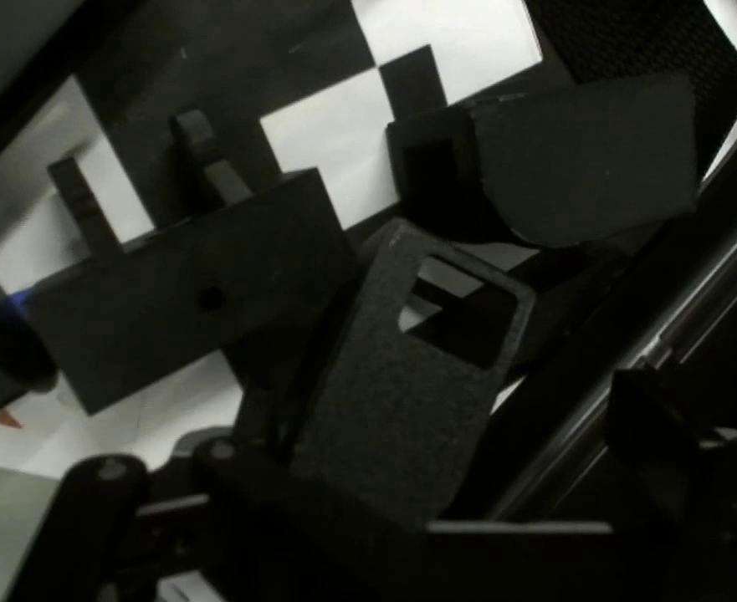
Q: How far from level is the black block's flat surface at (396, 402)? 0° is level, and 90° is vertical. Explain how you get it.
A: Normal (right, down, forward): (0.35, 0.03, -0.94)
Up: (0.42, 0.18, -0.89)
Result: 10 degrees
